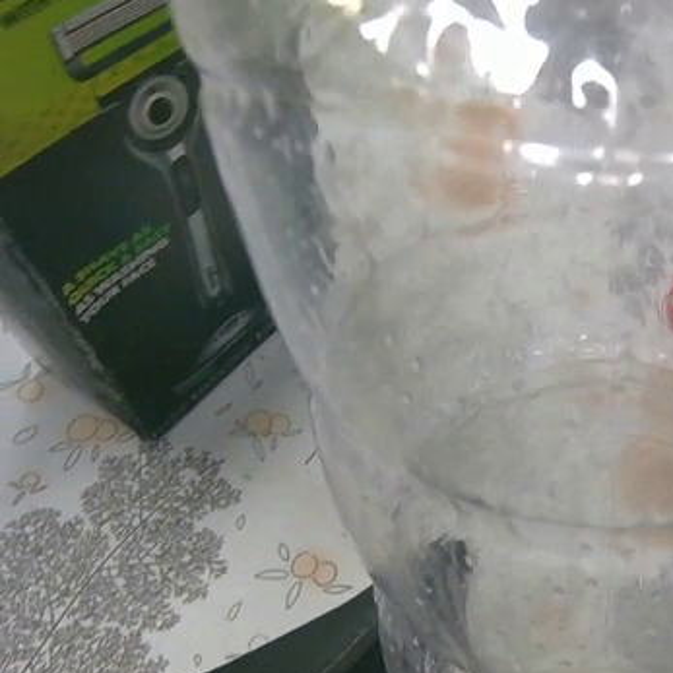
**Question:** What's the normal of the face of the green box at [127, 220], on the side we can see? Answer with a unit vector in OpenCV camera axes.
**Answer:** [0.76, 0.54, -0.36]

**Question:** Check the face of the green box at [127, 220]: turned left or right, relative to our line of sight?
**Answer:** Right

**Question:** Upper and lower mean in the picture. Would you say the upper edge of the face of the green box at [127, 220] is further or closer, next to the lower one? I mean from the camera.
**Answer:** Closer

